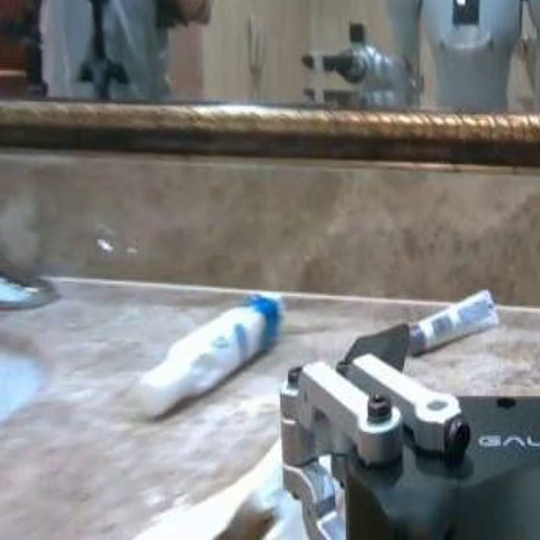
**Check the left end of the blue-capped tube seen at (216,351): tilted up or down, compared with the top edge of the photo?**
down

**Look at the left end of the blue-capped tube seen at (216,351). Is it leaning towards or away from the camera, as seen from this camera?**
towards the camera

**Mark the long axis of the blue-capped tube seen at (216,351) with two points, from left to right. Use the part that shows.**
(138,406) and (283,305)

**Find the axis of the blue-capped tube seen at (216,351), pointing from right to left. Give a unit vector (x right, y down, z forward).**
[-0.71, 0.33, -0.62]

